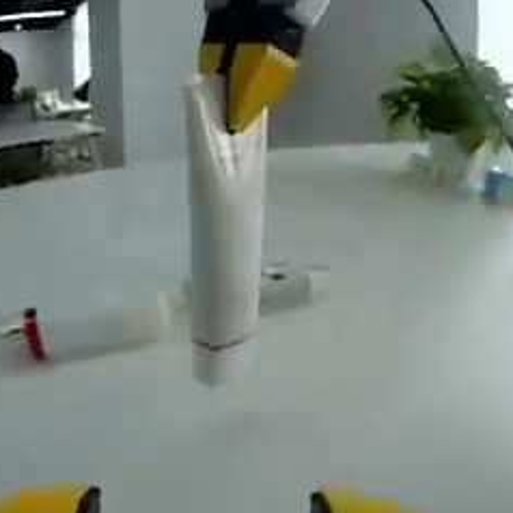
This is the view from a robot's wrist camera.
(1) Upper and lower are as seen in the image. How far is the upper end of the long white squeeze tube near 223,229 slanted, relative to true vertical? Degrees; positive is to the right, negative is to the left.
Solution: 0
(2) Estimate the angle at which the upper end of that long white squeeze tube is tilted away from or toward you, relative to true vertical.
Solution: 1 deg away from me
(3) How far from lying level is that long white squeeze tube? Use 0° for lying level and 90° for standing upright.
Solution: 89 deg
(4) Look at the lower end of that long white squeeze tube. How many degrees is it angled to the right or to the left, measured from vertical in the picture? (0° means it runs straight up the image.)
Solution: 1 deg to the right
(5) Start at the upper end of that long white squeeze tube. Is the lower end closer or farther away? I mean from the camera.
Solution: farther away
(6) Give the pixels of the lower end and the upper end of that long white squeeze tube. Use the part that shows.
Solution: 225,384 and 220,75
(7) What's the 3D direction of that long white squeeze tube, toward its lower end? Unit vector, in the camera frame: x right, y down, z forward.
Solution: [-0.01, 0.93, 0.36]
